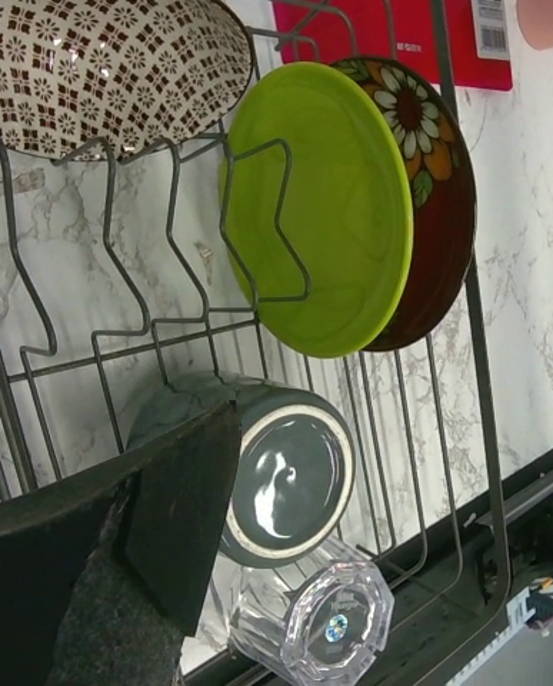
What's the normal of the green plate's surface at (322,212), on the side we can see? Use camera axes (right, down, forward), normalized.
x=-0.79, y=0.21, z=-0.58
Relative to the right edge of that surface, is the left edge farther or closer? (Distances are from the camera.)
farther
